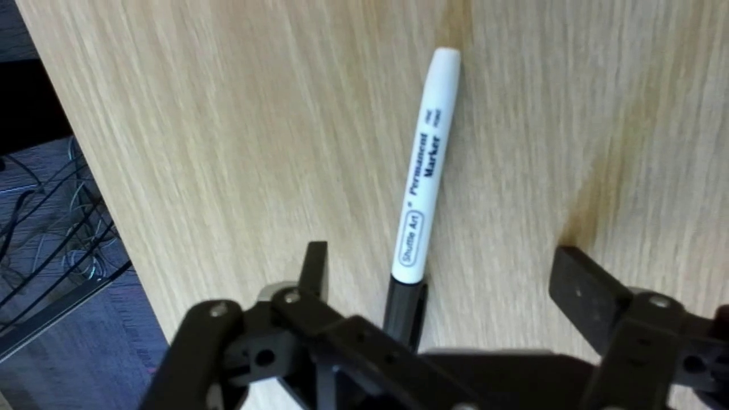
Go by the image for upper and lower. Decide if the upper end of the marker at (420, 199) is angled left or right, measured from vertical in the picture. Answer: right
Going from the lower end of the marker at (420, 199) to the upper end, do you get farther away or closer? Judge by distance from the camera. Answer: closer
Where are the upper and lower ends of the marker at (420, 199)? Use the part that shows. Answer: (447, 48) and (394, 347)
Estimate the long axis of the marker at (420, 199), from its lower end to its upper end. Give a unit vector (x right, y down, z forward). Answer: [0.10, -0.90, -0.42]
